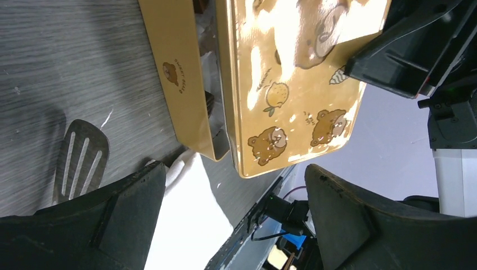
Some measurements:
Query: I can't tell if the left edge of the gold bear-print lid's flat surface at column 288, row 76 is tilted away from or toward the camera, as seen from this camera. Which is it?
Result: Toward
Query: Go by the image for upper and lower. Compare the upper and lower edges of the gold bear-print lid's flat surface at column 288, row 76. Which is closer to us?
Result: Upper
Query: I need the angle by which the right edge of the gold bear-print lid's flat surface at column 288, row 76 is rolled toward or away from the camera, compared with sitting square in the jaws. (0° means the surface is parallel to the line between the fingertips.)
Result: 22 degrees away
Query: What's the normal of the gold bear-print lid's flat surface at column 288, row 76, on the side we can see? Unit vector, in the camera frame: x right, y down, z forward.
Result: [0.38, 0.57, -0.73]
